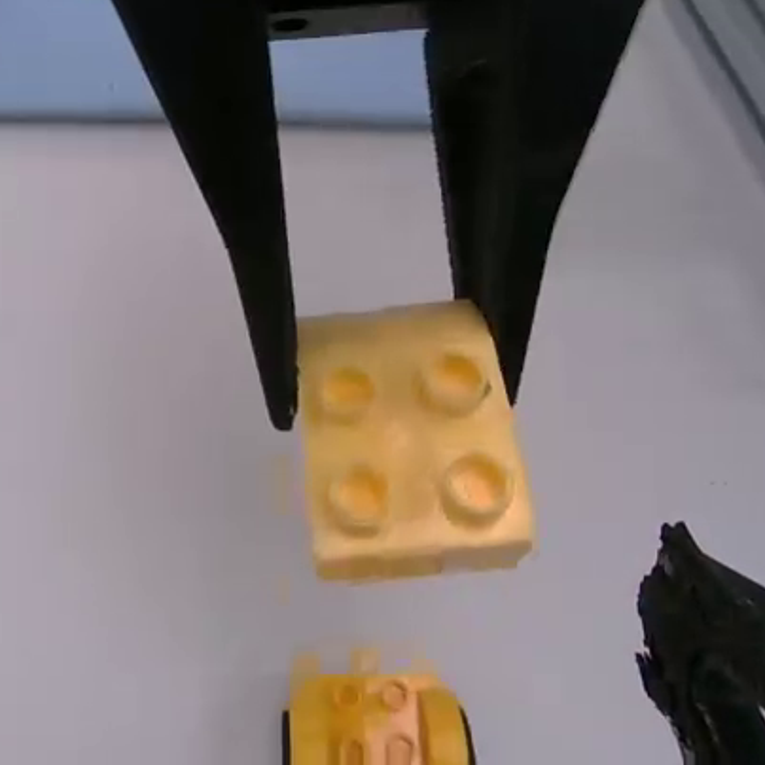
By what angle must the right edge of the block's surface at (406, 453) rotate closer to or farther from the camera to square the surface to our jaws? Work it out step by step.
Normal (right, down, forward): (0.00, -0.43, -0.90)
Line between the fingertips: (0.99, -0.01, 0.14)
Result: turn it farther from the camera by 7 degrees
